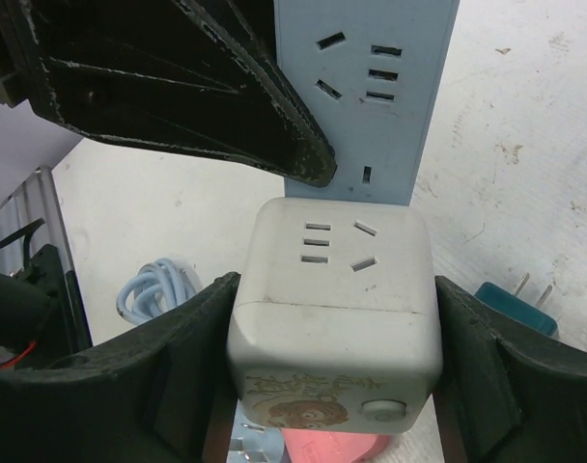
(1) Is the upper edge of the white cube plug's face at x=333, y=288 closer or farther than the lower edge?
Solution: farther
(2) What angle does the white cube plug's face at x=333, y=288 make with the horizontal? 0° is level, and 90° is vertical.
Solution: 32 degrees
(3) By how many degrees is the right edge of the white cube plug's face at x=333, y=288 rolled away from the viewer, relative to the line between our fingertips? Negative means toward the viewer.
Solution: 4
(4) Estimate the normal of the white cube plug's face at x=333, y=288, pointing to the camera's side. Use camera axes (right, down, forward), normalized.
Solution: [-0.02, -0.65, -0.76]
